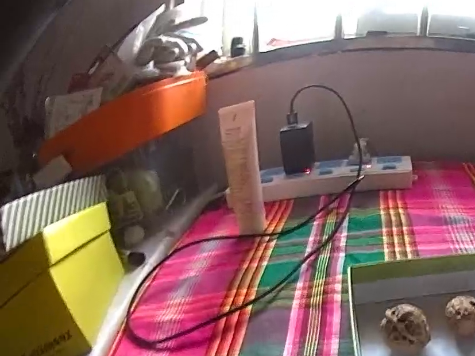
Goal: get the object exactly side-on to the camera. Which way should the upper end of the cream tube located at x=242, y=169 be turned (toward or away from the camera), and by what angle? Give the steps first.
Ends: upper x=236, y=103; lower x=253, y=234
Axis, lower to upper (right, down, forward): [-0.21, -0.96, -0.17]
Result: Turn it 9 degrees away from the camera.
